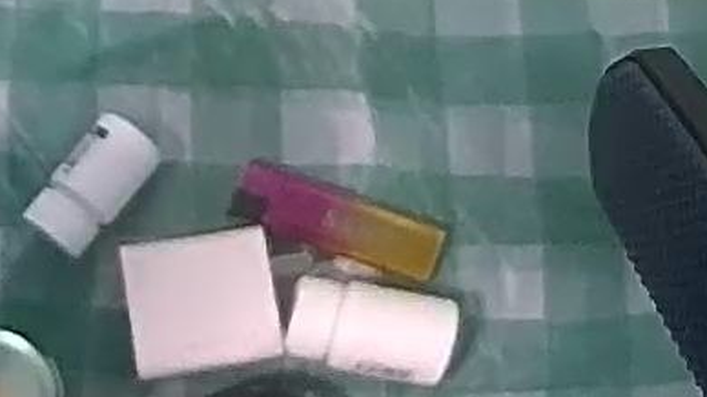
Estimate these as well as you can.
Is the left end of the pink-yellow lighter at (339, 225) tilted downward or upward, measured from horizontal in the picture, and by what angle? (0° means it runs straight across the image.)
20 deg up.
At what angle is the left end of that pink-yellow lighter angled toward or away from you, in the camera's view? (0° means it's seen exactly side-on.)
5 deg toward.
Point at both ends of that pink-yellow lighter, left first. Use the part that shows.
(236, 186) and (442, 261)
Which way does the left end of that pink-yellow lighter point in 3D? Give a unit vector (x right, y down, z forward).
(-0.93, -0.36, -0.09)
